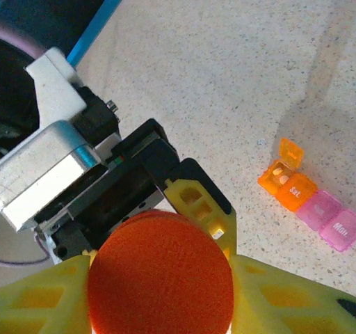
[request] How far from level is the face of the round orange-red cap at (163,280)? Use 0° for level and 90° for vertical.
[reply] 35 deg.
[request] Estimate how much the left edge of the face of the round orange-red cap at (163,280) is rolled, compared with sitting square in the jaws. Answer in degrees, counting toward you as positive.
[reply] 2
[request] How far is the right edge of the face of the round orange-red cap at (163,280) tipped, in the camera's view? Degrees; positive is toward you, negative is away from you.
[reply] -2
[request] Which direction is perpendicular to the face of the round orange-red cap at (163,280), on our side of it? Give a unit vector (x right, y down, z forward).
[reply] [0.09, -0.18, -0.98]
